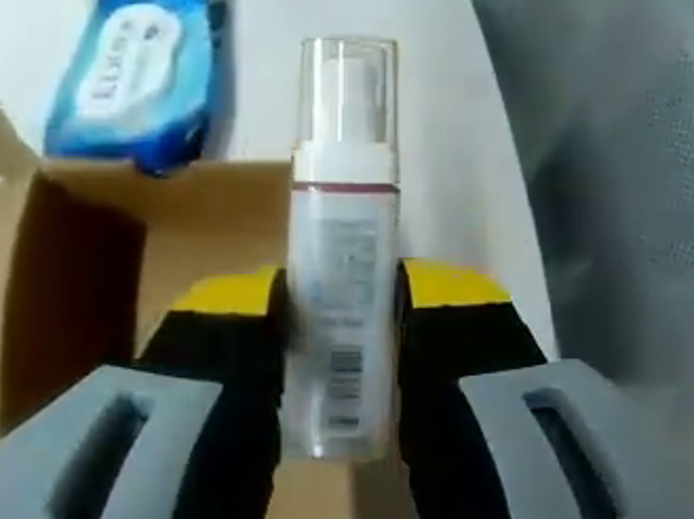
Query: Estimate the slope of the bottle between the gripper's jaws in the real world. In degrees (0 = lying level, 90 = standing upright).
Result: 13°
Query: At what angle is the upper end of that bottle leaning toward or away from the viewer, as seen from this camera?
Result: 1° away
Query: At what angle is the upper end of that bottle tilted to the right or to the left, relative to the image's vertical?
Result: 1° right
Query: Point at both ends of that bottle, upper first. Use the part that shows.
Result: (347,36) and (336,461)
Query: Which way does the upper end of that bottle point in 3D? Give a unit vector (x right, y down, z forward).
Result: [0.02, -1.00, 0.00]
